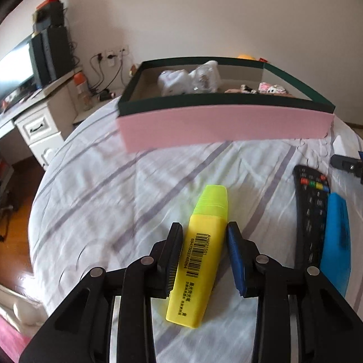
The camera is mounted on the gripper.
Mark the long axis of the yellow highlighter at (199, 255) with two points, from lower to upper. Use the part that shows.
(182, 325) and (215, 184)

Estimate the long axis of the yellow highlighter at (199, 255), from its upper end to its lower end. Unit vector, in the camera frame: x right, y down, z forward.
(-0.28, 0.79, -0.54)

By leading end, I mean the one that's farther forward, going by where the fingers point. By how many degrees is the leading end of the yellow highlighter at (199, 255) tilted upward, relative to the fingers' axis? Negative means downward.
40

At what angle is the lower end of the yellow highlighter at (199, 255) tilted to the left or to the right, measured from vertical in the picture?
Left by 13°

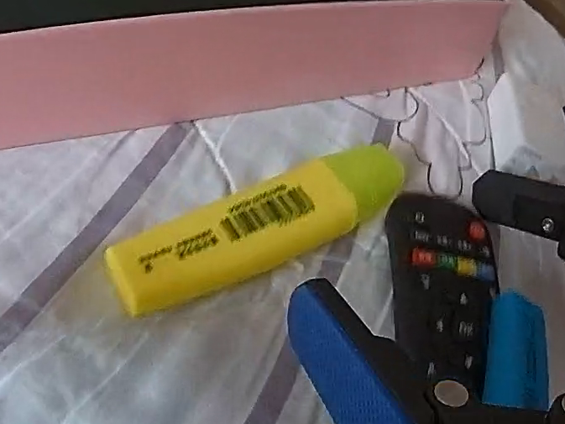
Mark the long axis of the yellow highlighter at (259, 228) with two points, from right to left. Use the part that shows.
(399, 160) and (113, 288)

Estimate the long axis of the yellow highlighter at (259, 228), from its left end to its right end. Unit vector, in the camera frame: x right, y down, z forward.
(0.80, -0.34, 0.49)

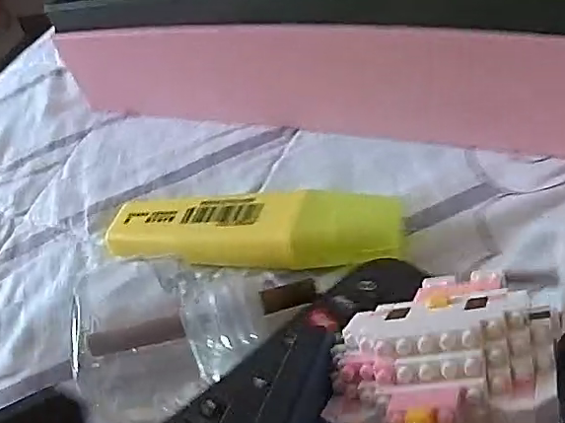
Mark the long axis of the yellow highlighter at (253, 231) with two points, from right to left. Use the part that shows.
(403, 232) and (104, 228)

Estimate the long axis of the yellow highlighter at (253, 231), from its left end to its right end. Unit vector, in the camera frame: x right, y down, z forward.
(0.90, 0.00, -0.43)

